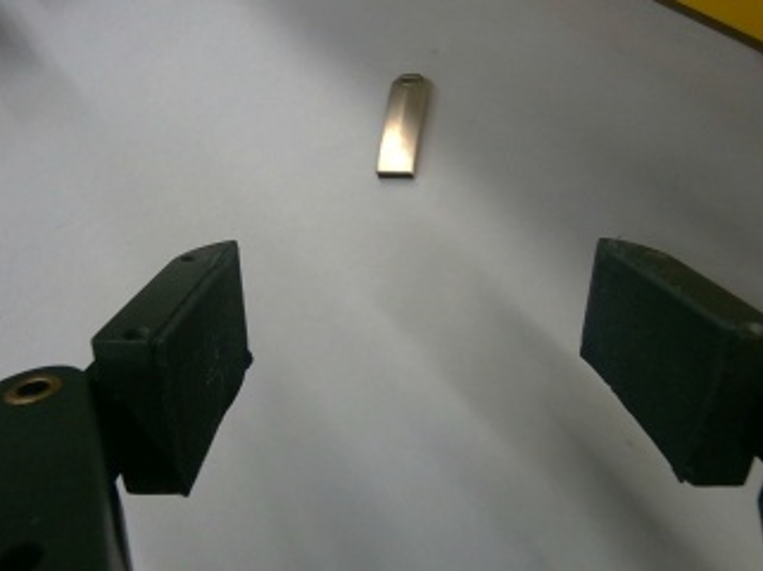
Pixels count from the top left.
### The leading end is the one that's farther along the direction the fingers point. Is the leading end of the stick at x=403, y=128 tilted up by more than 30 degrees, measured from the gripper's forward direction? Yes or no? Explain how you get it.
Ends: upper x=414, y=73; lower x=391, y=179
Axis, lower to upper (right, down, forward): (0.19, -0.92, 0.34)
Fingers: (-0.01, -0.31, 0.95)
Result: Yes.

